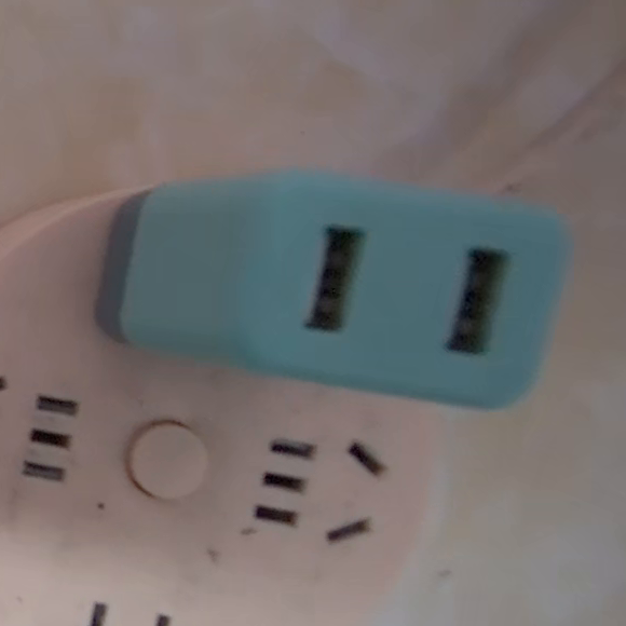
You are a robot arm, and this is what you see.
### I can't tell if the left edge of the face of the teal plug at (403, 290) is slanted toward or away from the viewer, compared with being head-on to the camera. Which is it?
toward the viewer

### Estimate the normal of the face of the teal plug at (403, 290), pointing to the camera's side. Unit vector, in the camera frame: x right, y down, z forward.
x=0.55, y=0.08, z=-0.83

